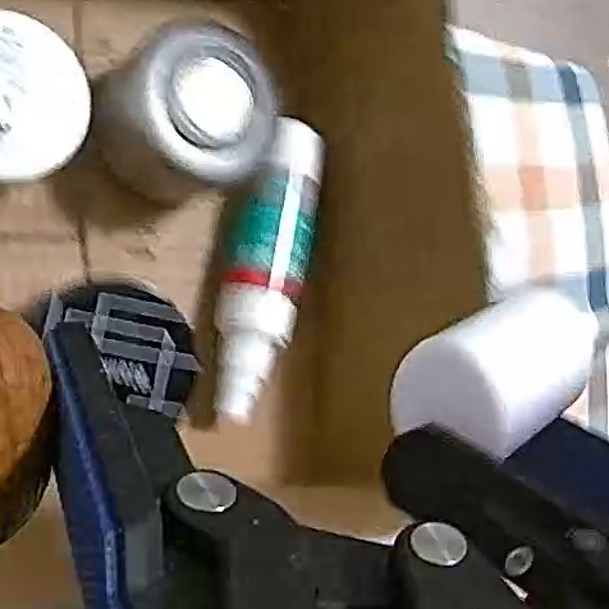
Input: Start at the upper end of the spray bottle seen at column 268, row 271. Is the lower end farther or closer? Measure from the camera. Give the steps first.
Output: Ends: lower column 229, row 420; upper column 298, row 119
Axis, upper to lower (right, down, forward): [-0.21, 0.97, -0.11]
Result: Closer.
